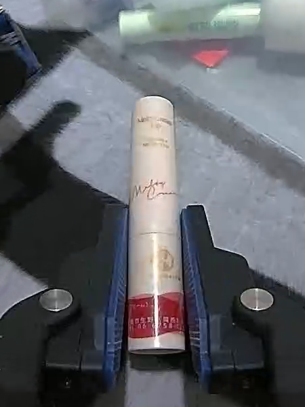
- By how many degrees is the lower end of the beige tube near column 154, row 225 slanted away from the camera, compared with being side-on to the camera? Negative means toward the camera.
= -31
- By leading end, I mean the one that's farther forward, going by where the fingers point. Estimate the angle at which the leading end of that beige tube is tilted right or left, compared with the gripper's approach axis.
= Right by 1 deg.
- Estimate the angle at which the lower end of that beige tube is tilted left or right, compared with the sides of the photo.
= 0 deg.
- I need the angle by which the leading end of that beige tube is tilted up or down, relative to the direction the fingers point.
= Up by 32 deg.
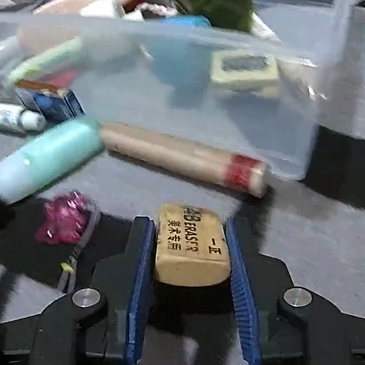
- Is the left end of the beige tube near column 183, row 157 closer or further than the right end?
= Further.
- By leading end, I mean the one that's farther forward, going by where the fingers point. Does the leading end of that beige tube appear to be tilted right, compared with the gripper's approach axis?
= No.
